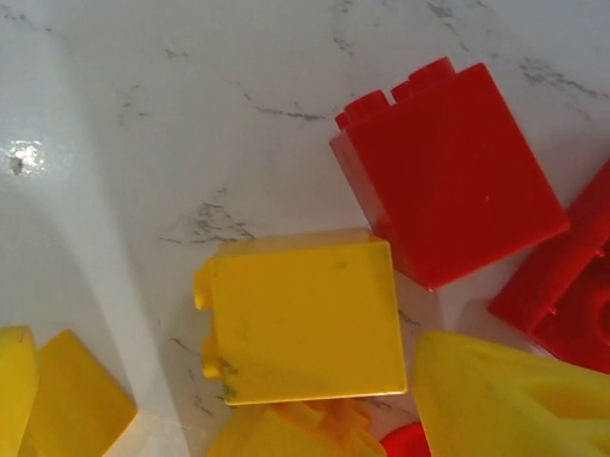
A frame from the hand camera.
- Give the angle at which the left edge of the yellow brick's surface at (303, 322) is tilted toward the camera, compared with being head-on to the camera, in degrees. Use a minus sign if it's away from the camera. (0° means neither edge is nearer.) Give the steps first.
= Normal (right, down, forward): [0.07, 0.09, -0.99]
Result: 4
